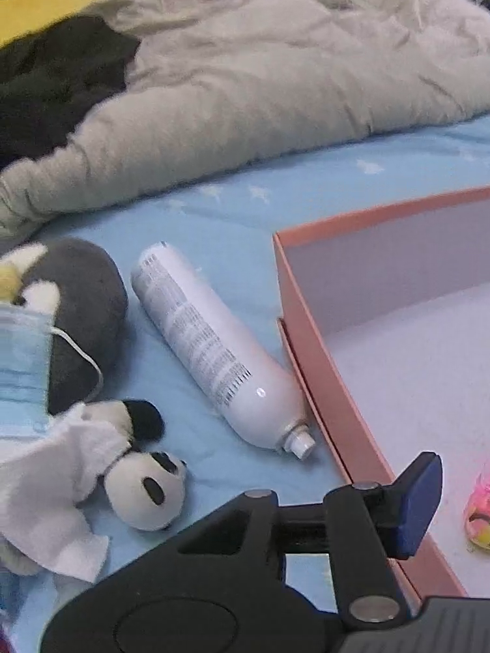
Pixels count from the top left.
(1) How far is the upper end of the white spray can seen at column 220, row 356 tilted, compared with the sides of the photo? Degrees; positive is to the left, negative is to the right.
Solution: 39
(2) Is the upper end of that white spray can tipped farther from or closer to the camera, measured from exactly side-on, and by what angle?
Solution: 35 deg farther from the camera
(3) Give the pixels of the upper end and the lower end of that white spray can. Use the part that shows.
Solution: column 144, row 251 and column 307, row 455
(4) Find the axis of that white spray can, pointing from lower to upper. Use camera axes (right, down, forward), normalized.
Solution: x=-0.57, y=-0.61, z=0.55
